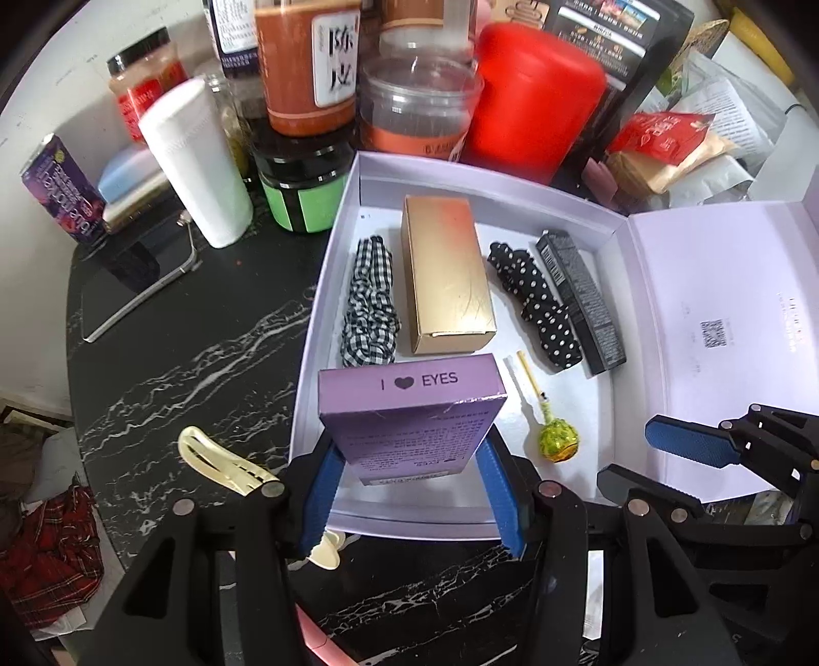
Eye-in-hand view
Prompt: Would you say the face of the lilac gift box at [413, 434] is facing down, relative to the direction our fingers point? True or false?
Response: True.

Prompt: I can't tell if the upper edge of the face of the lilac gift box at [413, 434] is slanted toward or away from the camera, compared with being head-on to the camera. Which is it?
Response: Toward.

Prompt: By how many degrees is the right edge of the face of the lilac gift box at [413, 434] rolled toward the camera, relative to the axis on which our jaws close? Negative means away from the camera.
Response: -5

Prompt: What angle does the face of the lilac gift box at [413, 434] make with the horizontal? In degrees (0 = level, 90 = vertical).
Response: 67°.

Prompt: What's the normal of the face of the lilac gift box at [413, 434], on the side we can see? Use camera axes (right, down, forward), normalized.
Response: (0.09, 0.74, -0.67)

